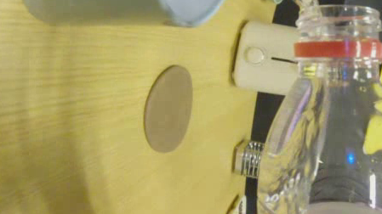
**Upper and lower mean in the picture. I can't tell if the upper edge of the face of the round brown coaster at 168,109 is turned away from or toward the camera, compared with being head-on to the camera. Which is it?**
toward the camera

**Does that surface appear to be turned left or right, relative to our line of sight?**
right

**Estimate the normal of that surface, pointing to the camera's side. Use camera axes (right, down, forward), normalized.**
[0.89, 0.17, -0.42]

